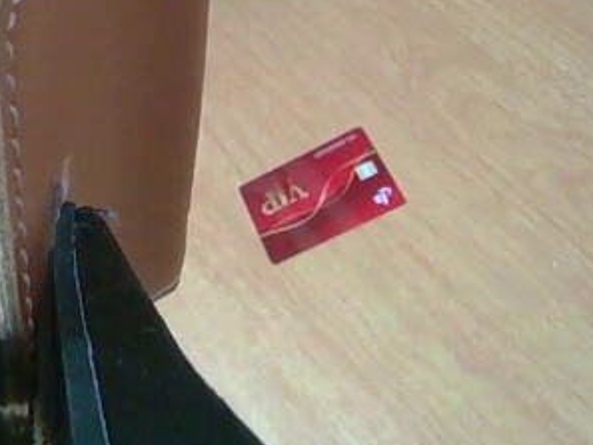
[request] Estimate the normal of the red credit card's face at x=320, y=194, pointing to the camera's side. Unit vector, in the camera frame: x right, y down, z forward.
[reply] [-0.29, -0.26, -0.92]
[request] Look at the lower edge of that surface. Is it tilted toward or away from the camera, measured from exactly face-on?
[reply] toward the camera
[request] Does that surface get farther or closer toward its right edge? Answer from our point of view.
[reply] closer
